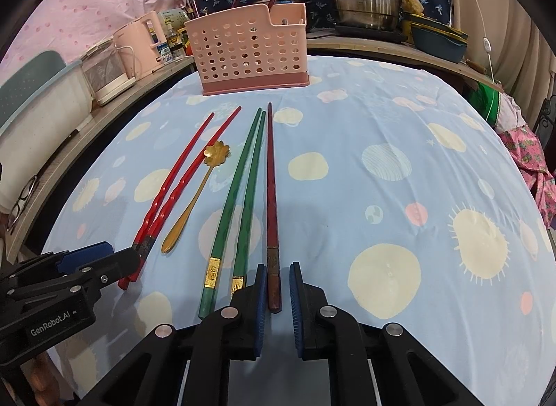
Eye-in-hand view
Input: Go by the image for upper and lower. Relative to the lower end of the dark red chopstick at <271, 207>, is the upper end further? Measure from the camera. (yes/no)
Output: Yes
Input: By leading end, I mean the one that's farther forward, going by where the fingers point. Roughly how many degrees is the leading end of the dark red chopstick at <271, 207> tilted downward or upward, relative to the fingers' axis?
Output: Up by 39 degrees
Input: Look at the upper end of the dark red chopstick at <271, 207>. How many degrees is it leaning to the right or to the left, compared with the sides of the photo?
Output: Left by 1 degree
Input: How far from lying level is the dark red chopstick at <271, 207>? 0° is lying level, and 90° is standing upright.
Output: 1 degree
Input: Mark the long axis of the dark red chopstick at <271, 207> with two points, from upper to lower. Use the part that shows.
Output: <269, 102> and <274, 313>
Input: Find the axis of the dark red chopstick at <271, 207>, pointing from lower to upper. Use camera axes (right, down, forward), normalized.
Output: [-0.04, -0.77, 0.64]
